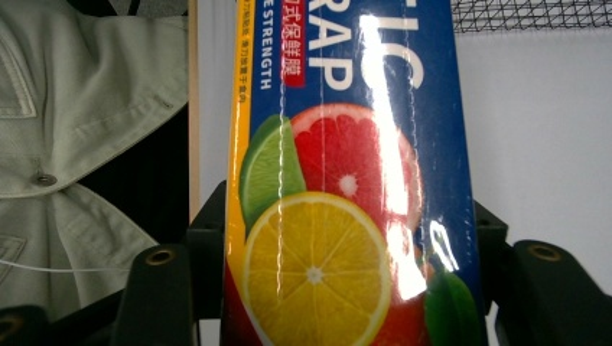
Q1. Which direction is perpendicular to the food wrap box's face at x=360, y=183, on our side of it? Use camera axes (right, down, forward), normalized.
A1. (-0.01, -0.23, -0.97)

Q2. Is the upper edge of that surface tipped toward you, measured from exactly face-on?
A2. No

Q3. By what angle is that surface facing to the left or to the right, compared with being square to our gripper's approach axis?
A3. 1° to the left

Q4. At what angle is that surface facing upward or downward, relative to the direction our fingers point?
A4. 31° upward

